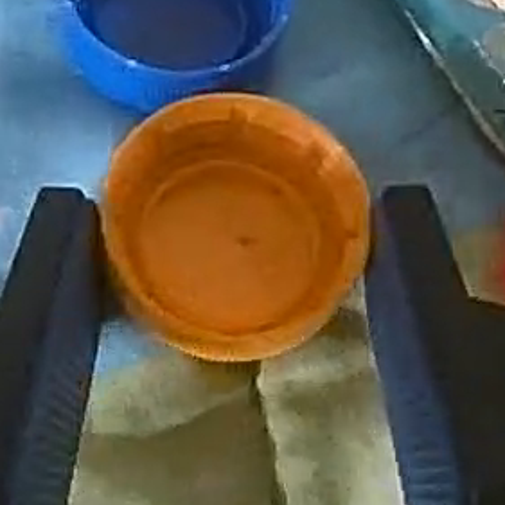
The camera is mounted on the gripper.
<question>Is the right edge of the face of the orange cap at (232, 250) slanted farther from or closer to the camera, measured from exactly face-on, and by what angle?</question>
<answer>farther by 4 degrees</answer>
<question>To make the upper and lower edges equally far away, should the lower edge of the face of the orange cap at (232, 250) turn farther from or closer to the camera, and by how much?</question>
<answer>turn it farther from the camera by 9 degrees</answer>
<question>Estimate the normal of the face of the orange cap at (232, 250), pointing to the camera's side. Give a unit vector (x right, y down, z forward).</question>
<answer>x=0.08, y=-0.15, z=-0.99</answer>
